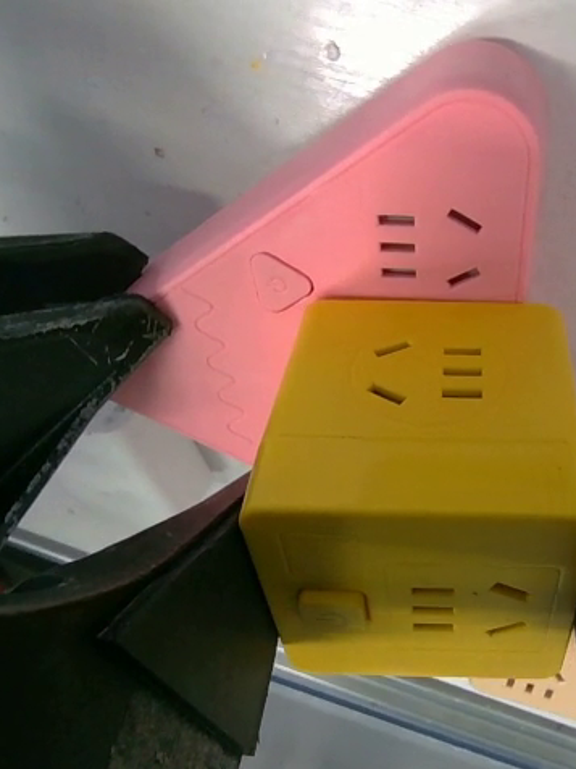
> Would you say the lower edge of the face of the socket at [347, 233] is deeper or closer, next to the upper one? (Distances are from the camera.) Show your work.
Normal (right, down, forward): (-0.25, 0.66, -0.70)
Result: Deeper.
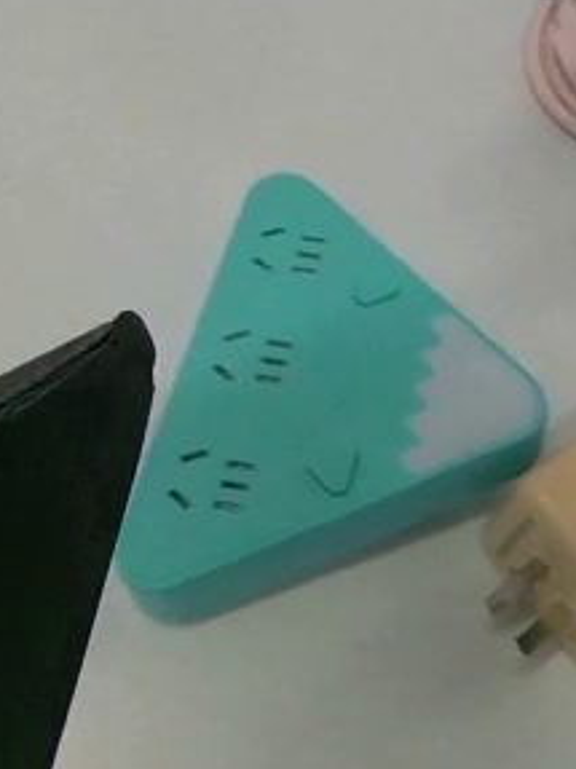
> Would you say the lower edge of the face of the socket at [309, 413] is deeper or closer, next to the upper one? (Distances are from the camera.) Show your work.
Normal (right, down, forward): (-0.10, -0.46, -0.88)
Result: Closer.
